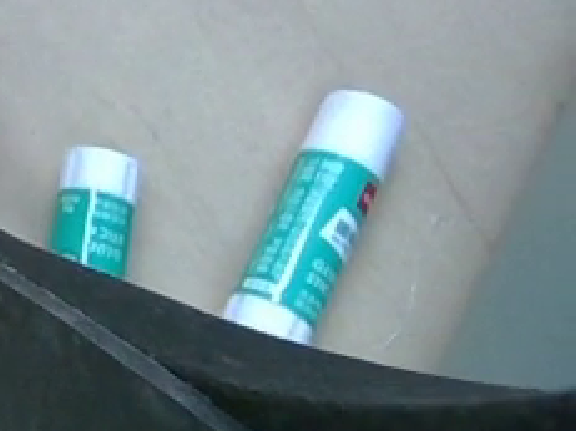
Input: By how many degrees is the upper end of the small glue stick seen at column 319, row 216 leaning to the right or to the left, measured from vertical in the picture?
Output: 23° right
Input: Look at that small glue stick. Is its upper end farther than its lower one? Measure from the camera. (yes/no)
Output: yes
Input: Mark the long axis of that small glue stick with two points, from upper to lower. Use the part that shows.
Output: column 370, row 94 and column 268, row 337
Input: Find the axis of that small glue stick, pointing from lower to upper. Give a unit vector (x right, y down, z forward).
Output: [0.34, -0.83, 0.44]
